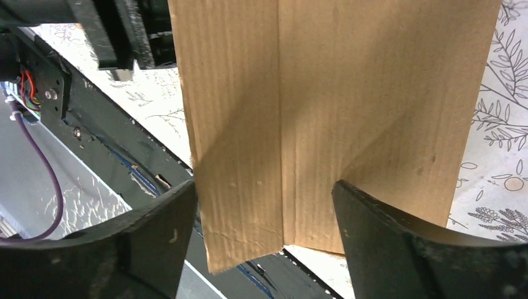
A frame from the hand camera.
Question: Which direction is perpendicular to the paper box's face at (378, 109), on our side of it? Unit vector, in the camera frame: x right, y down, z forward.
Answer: x=-0.27, y=0.33, z=-0.90

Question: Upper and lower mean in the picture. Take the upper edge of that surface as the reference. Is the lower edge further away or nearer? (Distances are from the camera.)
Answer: Further away.

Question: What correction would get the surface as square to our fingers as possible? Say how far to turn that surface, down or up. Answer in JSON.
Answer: {"turn": "down", "degrees": 29}

